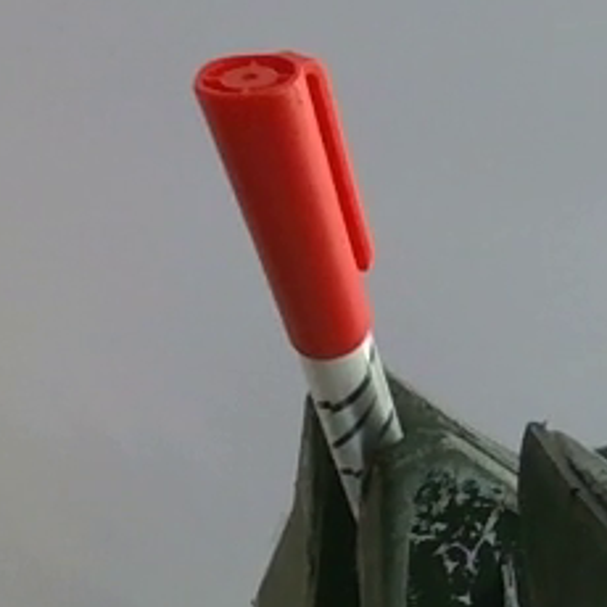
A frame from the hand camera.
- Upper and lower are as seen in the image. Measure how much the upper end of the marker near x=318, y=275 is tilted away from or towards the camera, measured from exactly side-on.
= 41° towards the camera.
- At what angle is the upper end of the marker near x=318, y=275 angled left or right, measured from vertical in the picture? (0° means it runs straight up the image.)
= 16° left.
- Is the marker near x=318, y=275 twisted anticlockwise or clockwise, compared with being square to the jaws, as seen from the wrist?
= Anticlockwise.
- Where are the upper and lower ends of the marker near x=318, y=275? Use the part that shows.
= x=252, y=49 and x=383, y=500
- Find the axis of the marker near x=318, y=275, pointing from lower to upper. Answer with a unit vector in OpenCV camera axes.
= [-0.22, -0.73, -0.65]
